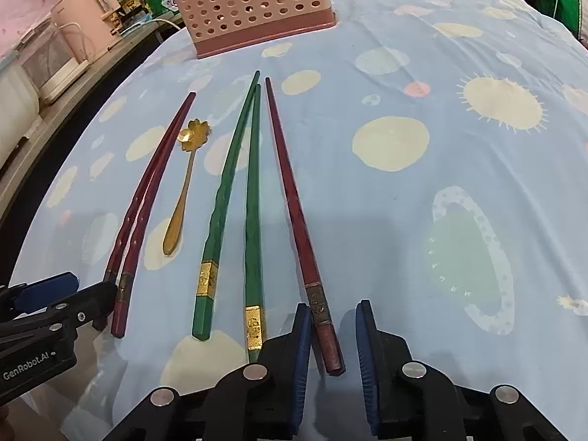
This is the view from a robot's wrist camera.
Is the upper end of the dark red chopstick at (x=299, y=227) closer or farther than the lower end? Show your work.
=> Ends: upper (x=267, y=77); lower (x=336, y=375)
Axis, lower to upper (right, down, forward): x=-0.17, y=-0.77, z=0.62
Result: Farther.
